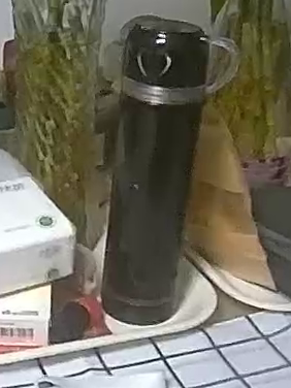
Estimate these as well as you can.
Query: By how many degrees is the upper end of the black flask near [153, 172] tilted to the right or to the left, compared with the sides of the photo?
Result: 7 deg right
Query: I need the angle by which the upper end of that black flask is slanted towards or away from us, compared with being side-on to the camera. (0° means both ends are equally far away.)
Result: 23 deg towards
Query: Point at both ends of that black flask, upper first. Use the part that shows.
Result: [171, 19] and [134, 324]
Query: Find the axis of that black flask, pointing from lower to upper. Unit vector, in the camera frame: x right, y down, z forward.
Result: x=0.11, y=-0.91, z=-0.40
